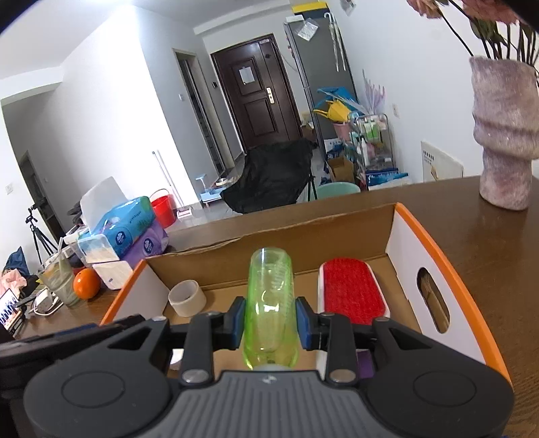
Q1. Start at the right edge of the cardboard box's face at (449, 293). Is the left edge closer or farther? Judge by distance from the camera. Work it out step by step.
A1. Normal (right, down, forward): x=-1.00, y=0.04, z=0.09
Result: Farther.

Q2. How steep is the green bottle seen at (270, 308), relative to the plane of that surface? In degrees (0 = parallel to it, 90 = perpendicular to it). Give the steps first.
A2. Ends: upper (270, 247); lower (269, 369)
Axis, lower to upper (right, down, forward): x=0.01, y=-0.56, z=0.83
Other normal: x=-1.00, y=0.04, z=0.09
Result: 2°.

